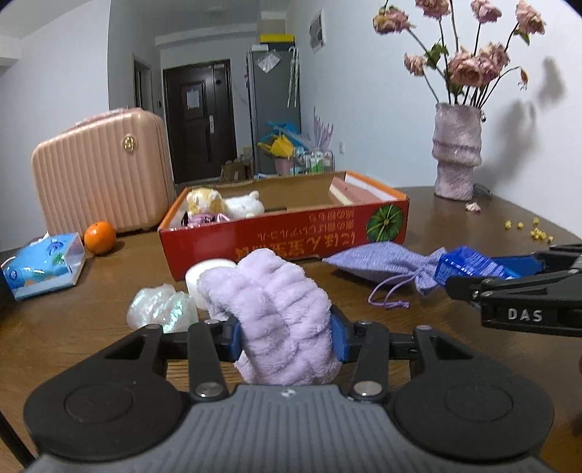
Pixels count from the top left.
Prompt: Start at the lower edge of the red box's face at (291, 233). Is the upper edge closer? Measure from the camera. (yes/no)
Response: yes

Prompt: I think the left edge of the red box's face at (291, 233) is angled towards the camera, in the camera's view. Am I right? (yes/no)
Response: yes

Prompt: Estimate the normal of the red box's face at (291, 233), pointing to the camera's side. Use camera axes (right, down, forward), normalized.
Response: [0.21, 0.42, -0.88]

